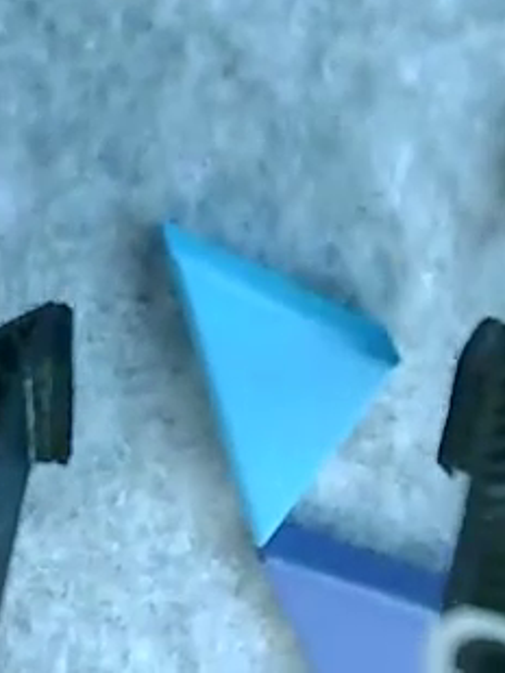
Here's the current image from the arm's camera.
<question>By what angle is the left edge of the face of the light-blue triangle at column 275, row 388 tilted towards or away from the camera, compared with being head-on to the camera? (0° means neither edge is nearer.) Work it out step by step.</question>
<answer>Normal (right, down, forward): (0.09, 0.49, -0.87)
Result: Towards the camera by 7 deg.</answer>
